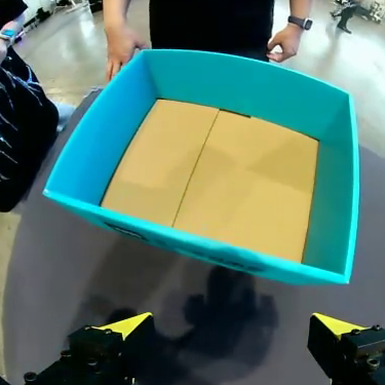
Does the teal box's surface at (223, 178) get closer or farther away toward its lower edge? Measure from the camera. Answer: closer
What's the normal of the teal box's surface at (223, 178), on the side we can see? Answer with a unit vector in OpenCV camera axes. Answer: x=-0.11, y=-0.38, z=-0.92
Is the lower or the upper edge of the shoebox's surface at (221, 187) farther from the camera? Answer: upper
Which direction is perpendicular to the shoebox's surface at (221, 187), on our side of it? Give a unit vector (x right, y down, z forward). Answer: x=-0.11, y=-0.38, z=-0.92
